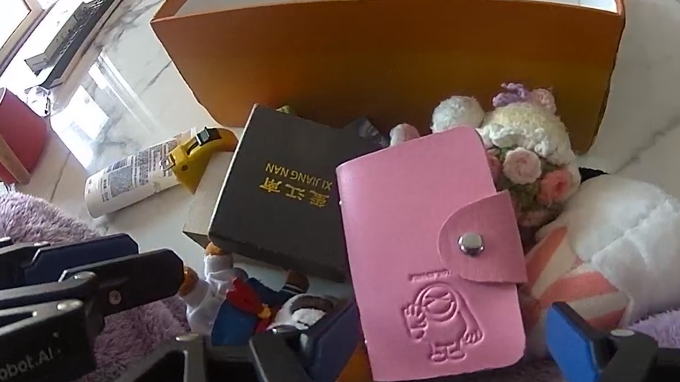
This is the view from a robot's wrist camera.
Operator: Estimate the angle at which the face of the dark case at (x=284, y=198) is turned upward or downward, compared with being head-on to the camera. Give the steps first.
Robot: Normal (right, down, forward): [0.14, -0.35, -0.93]
Result: up by 20°
